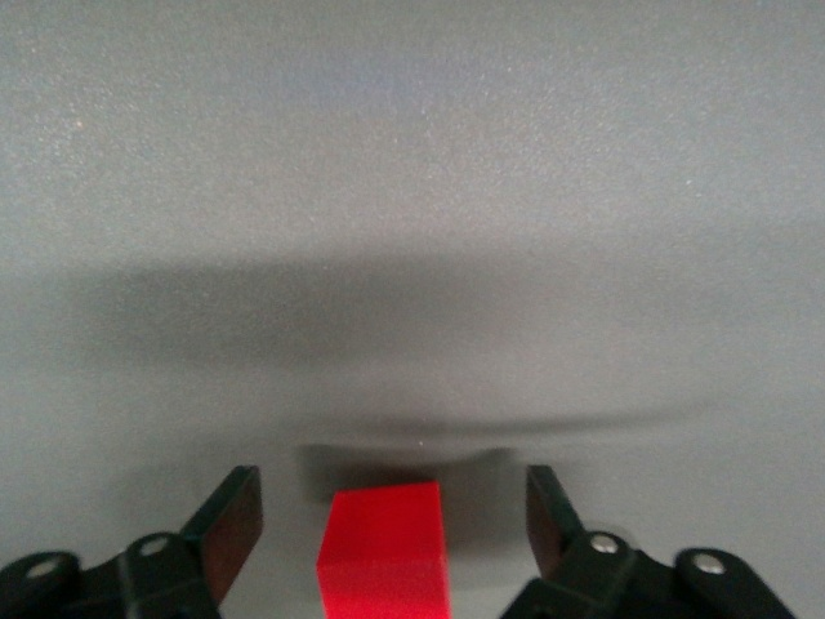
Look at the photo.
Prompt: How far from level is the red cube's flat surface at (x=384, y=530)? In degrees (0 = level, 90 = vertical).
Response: 89°

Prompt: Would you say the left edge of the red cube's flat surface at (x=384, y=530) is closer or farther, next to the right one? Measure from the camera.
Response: farther

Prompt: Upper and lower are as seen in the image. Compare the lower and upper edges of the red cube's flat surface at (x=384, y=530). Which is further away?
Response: upper

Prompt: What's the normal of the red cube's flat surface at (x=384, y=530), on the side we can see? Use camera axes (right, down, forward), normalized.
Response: (-0.10, -0.98, -0.19)

